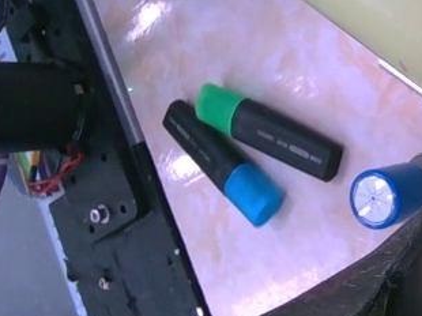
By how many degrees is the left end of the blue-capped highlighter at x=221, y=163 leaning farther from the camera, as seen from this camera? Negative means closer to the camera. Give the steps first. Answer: Ends: left x=164, y=108; right x=275, y=214
Axis, right to left (right, down, forward): (-0.55, -0.59, 0.59)
Result: 36
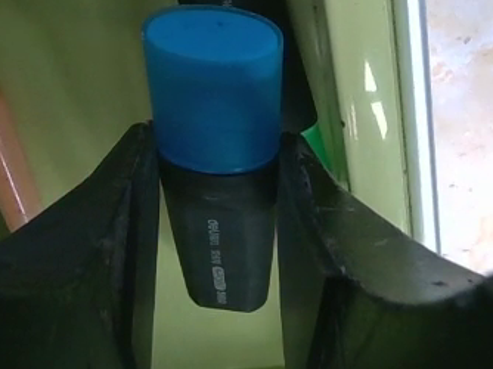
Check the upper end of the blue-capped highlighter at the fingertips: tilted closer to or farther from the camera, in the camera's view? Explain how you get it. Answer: Ends: upper x=207, y=4; lower x=223, y=313
Axis, lower to upper (right, down, forward): (0.00, -0.67, -0.75)
Result: Closer
